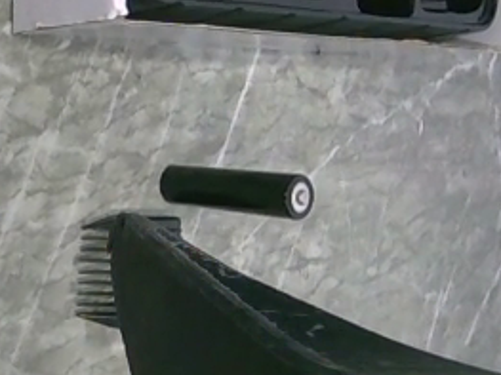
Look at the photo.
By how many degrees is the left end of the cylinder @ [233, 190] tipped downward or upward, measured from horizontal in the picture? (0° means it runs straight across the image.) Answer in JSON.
{"direction": "up", "degrees": 7}

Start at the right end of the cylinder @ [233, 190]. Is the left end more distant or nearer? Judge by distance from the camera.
more distant

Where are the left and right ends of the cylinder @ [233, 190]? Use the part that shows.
[159, 181] and [313, 200]

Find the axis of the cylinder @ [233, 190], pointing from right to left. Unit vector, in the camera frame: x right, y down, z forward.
x=-0.77, y=-0.09, z=0.63

